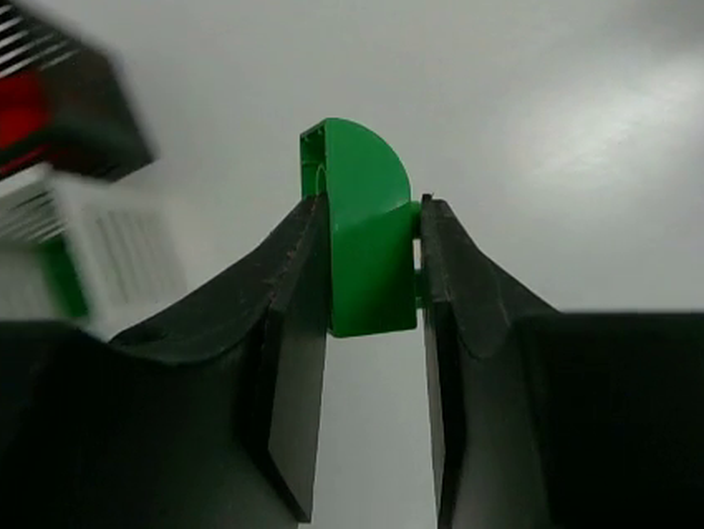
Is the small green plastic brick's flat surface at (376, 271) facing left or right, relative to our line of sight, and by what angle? 20 degrees right.
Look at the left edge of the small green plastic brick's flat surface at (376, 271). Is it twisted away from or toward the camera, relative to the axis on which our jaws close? Toward.
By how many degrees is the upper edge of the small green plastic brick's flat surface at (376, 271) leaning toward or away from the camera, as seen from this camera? 6 degrees away.
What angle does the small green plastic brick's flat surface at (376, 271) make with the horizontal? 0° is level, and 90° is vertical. 28 degrees.
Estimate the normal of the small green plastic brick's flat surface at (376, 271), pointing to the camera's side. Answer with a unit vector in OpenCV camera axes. [0.31, -0.10, -0.94]
